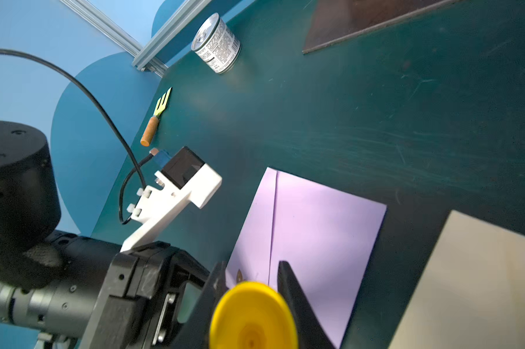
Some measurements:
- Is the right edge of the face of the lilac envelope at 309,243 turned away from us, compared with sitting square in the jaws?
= No.
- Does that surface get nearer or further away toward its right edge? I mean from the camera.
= Nearer.
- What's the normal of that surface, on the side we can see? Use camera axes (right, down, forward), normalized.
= x=-0.56, y=-0.37, z=-0.74
